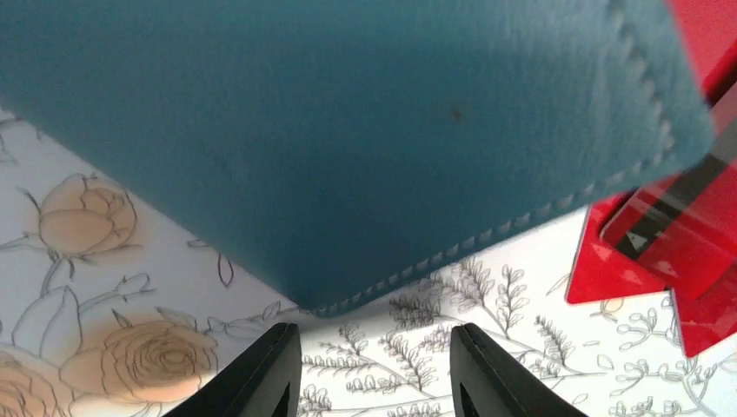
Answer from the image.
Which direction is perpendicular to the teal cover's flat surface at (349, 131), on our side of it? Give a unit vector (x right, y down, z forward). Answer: (0.17, 0.41, -0.89)
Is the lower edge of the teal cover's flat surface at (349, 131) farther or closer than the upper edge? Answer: Farther
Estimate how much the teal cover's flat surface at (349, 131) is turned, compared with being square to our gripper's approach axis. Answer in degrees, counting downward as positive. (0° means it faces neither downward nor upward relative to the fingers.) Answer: 0
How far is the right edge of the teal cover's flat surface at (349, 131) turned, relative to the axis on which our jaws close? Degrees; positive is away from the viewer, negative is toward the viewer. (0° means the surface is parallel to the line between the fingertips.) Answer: 11
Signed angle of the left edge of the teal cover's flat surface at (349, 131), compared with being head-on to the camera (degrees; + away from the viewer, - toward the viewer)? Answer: -7
